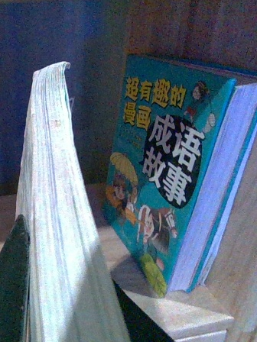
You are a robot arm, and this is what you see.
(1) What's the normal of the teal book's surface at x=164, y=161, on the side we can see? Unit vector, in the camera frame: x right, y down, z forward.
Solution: x=-0.87, y=0.08, z=-0.48
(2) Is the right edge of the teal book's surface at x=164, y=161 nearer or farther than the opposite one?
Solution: Nearer.
